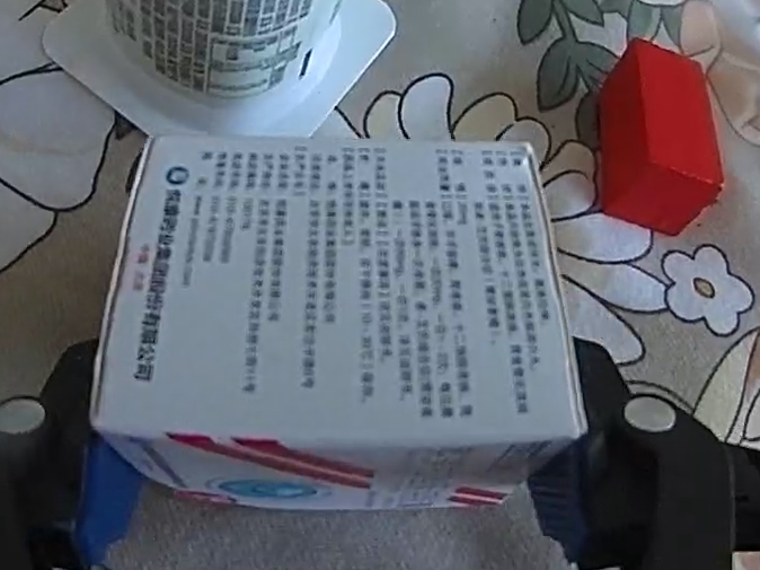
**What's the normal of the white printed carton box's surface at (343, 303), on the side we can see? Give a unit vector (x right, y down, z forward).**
(0.09, -0.48, -0.87)

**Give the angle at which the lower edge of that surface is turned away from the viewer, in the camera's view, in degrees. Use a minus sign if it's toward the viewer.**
-27

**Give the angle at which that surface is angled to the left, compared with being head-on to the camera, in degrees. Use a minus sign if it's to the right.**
-3

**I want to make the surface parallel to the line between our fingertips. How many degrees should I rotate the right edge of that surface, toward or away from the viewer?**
Turn it toward the viewer by 2 deg

